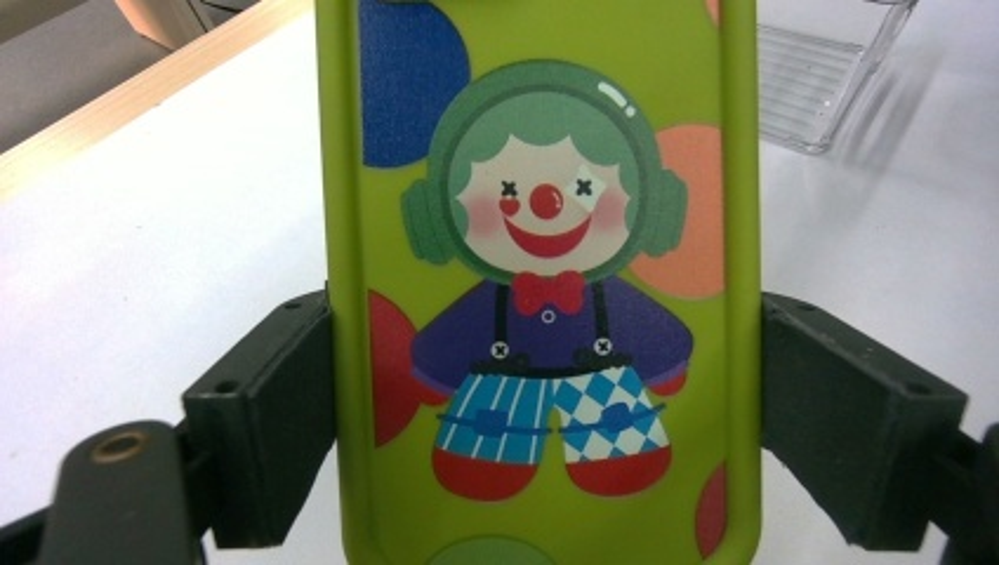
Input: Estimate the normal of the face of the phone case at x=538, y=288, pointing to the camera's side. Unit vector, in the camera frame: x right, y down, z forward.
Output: x=0.02, y=0.05, z=-1.00
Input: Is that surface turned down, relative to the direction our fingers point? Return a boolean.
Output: false
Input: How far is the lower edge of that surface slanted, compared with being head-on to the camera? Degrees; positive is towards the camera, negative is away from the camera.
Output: -4
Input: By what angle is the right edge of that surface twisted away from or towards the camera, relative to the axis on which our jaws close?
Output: away by 1°
